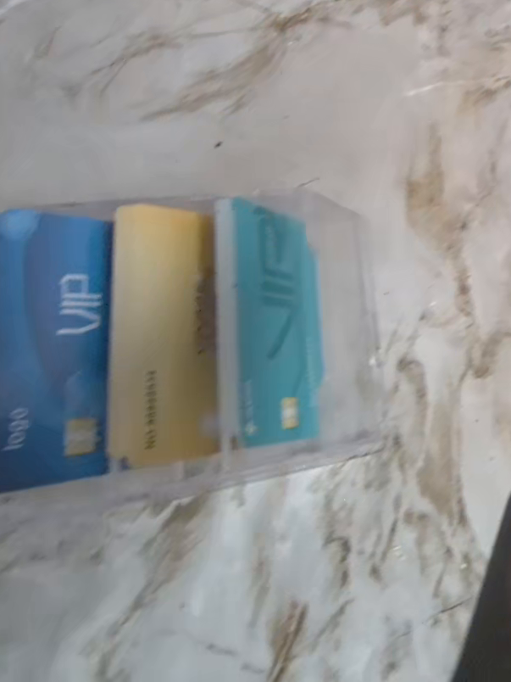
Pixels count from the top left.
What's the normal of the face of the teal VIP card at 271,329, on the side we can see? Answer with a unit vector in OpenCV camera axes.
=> x=0.75, y=-0.18, z=-0.64
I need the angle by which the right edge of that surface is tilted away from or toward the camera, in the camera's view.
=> 51 deg away
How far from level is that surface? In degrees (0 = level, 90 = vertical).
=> 66 deg
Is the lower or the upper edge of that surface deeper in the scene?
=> upper
